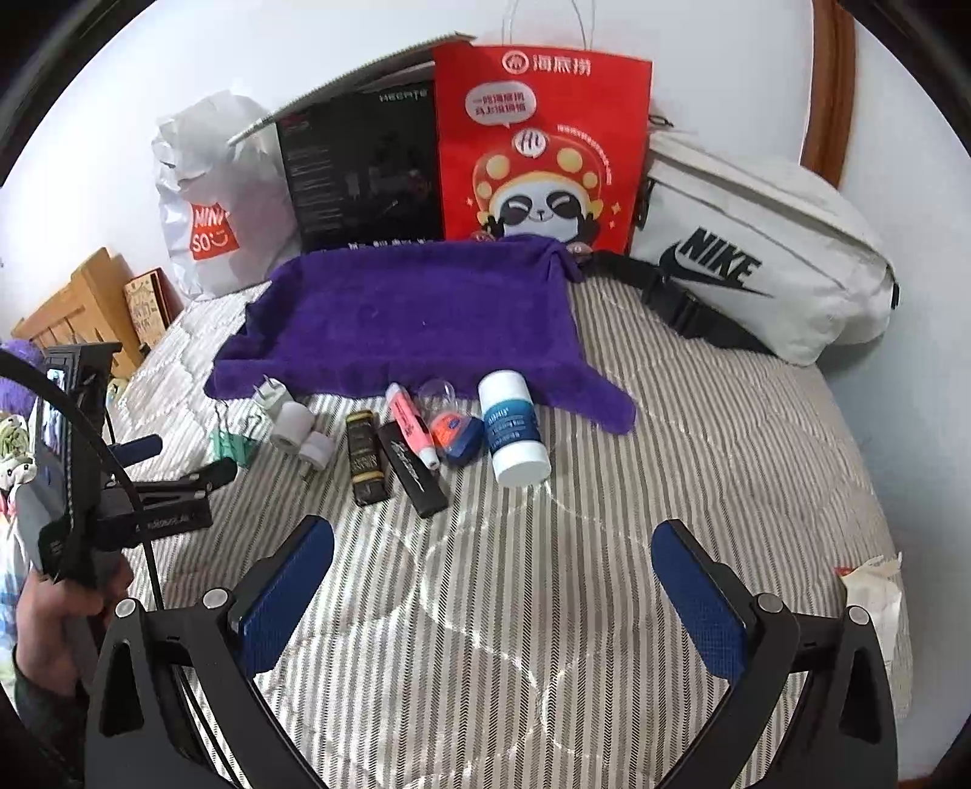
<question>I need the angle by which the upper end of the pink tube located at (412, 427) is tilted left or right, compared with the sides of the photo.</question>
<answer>28 deg left</answer>
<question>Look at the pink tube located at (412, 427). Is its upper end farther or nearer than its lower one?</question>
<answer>farther</answer>
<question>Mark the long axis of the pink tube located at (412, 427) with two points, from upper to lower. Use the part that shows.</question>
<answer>(390, 384) and (435, 470)</answer>
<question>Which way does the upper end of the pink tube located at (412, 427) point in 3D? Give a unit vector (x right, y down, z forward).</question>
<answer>x=-0.46, y=-0.56, z=0.68</answer>
